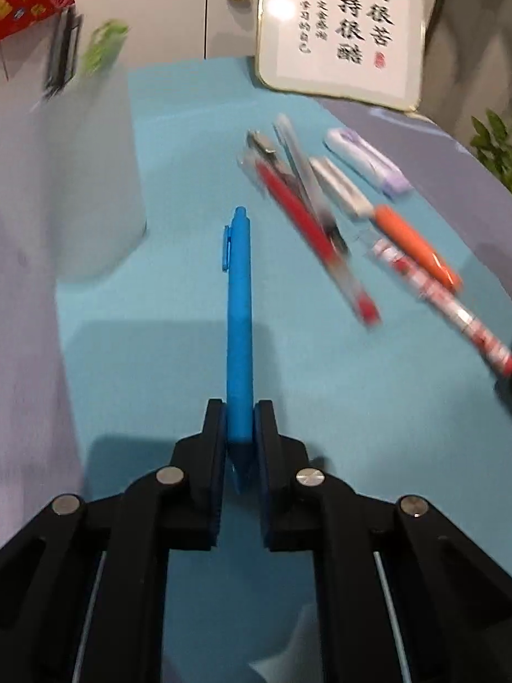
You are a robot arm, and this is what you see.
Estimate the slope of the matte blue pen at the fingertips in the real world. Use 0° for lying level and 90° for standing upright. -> 4 degrees
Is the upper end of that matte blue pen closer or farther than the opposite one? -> Farther
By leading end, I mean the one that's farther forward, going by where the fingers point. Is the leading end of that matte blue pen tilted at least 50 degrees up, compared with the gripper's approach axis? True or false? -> False
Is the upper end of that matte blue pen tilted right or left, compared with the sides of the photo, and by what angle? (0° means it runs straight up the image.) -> 1 degree left
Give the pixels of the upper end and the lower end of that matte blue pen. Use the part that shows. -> (237,206) and (242,491)
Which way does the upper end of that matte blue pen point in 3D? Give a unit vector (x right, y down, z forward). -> [-0.04, -0.86, 0.52]
